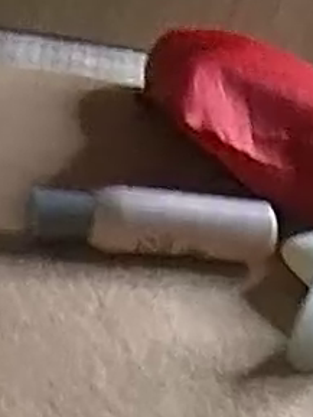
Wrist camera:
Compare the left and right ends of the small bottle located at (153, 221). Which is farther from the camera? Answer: the right end
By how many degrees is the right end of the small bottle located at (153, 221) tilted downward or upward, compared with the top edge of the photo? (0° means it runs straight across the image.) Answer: downward by 5 degrees
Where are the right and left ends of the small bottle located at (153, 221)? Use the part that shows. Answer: (278, 235) and (28, 215)
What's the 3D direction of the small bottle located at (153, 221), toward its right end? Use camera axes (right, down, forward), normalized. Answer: x=0.96, y=0.11, z=0.26
